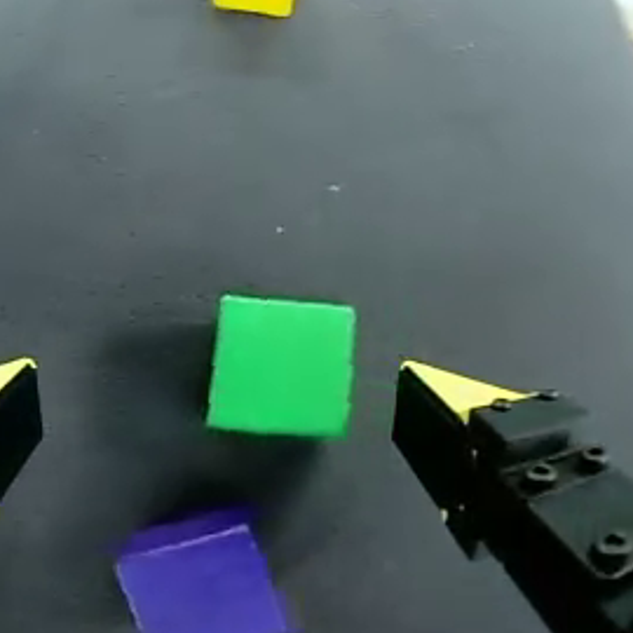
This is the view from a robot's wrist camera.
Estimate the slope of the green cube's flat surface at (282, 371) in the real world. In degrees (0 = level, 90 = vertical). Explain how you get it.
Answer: Normal (right, down, forward): x=0.17, y=-0.19, z=-0.97
Up: x=0.18, y=-0.21, z=-0.96
Result: 1 deg.
